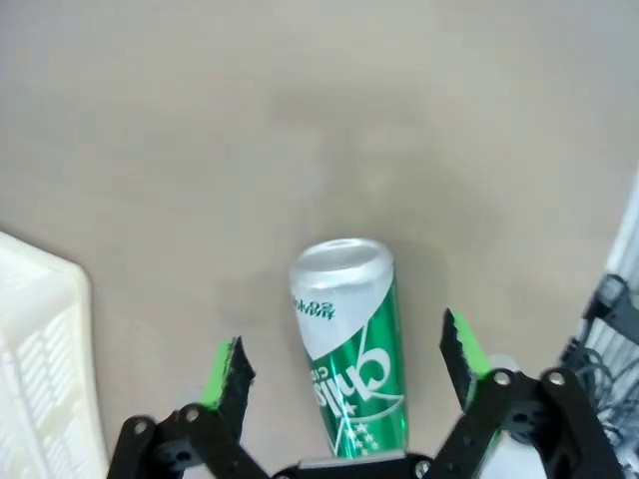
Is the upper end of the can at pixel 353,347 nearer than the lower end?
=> Yes
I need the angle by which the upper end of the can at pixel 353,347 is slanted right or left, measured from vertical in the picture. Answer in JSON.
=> {"direction": "left", "degrees": 9}
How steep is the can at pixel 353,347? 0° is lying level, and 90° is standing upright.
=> 3 degrees
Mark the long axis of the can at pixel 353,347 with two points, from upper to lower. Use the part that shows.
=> 337,239 and 369,455
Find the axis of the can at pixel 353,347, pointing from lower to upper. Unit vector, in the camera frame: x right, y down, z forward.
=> (-0.17, -0.96, -0.21)
